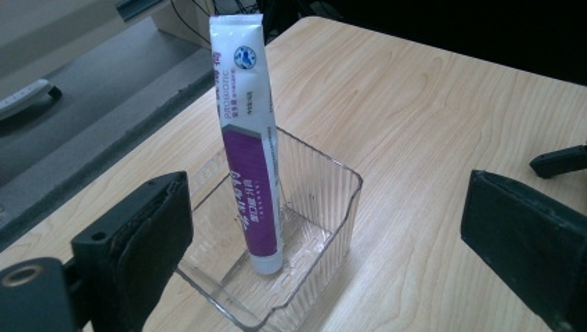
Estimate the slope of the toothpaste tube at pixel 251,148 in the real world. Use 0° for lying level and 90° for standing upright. 67 degrees
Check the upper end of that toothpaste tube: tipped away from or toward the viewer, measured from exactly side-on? toward
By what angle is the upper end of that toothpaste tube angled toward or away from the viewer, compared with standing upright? 19 degrees away
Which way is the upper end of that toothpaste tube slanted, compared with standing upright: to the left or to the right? right
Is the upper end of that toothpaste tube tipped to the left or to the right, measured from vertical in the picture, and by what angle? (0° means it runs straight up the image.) 8 degrees left
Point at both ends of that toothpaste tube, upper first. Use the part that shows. 234,15 and 268,273
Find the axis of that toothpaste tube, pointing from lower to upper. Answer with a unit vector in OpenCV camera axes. [-0.05, -0.86, -0.51]
